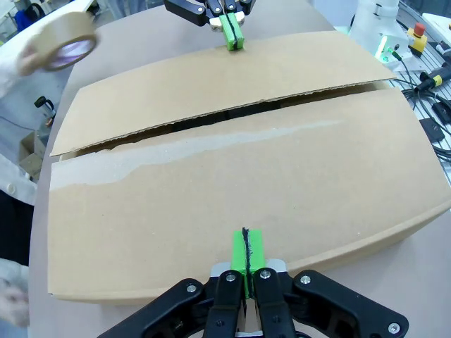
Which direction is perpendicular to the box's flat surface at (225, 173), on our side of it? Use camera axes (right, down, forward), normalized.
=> (-0.10, -0.43, -0.90)
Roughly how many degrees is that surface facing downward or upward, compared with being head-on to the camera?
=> Upward by 24°
